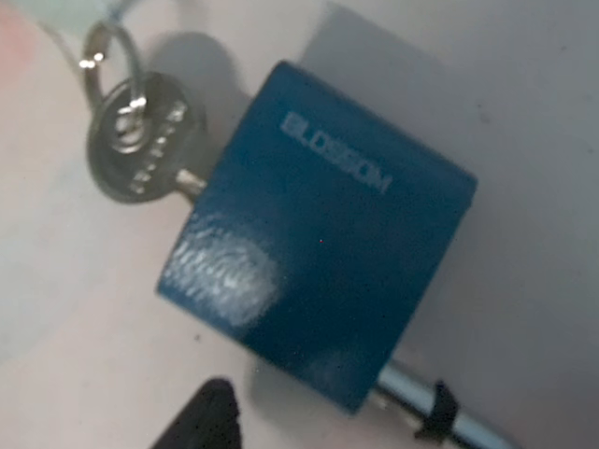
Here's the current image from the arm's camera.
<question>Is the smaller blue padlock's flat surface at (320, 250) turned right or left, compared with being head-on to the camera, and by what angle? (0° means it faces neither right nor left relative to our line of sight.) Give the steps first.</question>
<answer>Normal (right, down, forward): (-0.20, 0.22, -0.95)
Result: left by 10°</answer>
